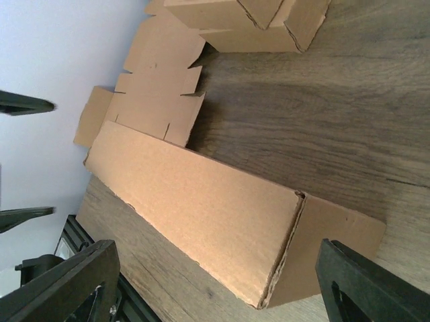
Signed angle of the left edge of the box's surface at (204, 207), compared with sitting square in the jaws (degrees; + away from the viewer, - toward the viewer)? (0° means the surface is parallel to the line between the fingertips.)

39

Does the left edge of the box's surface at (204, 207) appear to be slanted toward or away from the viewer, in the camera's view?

Away.

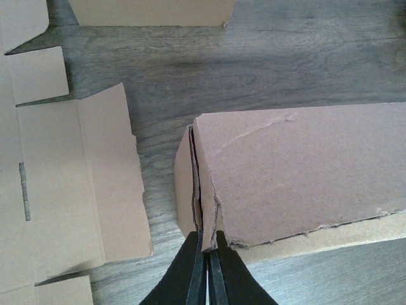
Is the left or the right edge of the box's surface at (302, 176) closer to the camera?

Left.

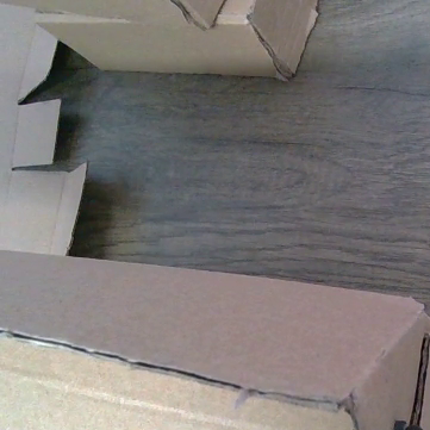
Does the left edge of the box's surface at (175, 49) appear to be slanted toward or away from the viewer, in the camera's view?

Away.

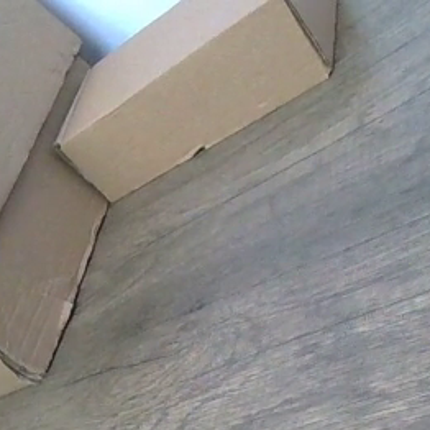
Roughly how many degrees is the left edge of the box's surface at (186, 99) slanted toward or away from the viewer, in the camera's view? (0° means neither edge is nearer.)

Away by 14°.

